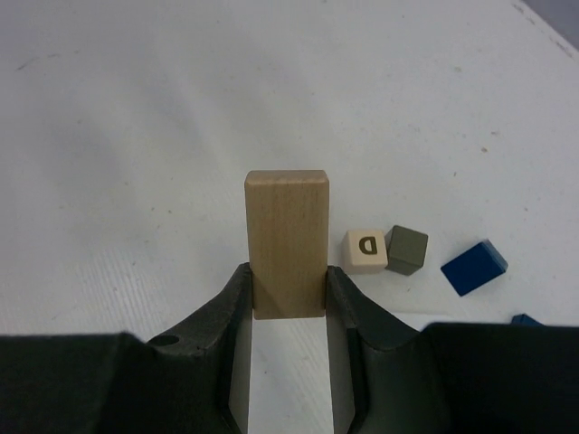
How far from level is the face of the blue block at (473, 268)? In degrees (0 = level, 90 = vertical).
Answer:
44 deg
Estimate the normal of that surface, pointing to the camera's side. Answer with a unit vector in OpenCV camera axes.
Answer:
(-0.56, 0.02, -0.83)
